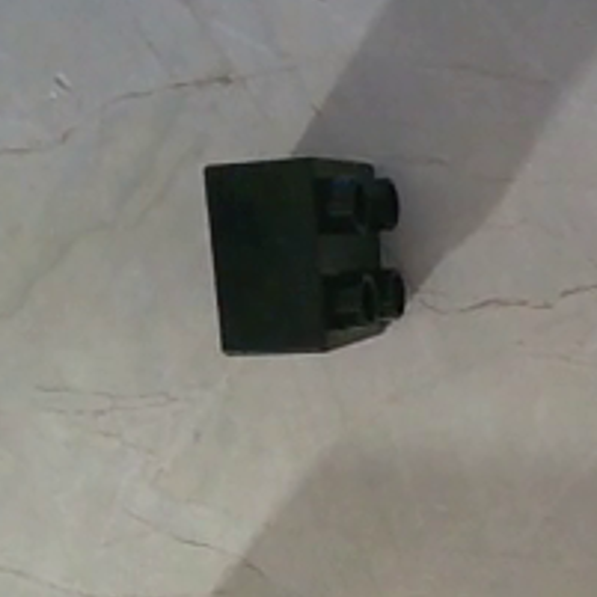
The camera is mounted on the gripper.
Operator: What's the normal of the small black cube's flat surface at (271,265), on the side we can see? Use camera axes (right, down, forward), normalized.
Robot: [-0.37, 0.06, -0.93]
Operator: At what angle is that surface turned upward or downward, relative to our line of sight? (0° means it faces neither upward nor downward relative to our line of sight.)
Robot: 2° downward
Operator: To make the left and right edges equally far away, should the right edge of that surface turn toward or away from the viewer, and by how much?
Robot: Turn it 23° away from the viewer
